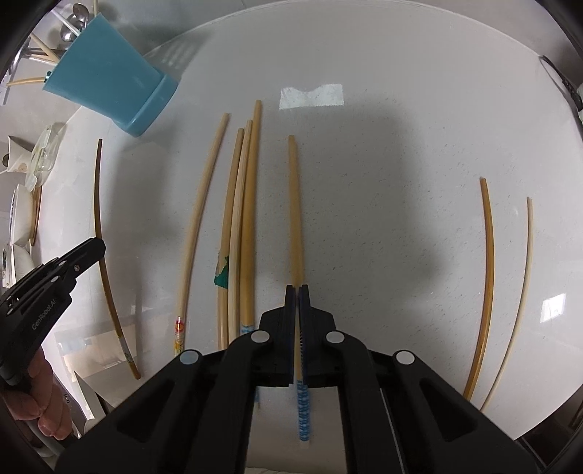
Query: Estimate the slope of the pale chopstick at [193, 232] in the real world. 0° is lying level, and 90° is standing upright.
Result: 0°
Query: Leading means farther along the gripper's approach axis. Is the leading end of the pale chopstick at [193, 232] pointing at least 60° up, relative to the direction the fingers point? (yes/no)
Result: yes
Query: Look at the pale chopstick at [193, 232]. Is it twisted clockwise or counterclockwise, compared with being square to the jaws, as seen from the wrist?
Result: clockwise
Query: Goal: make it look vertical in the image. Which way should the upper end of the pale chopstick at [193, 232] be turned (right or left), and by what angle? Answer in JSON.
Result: {"turn": "left", "degrees": 11}
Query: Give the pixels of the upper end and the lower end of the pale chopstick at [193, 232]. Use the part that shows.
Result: [227, 113] and [180, 356]
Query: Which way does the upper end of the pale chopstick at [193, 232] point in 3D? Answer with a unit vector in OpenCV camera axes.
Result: x=0.21, y=-0.98, z=0.02
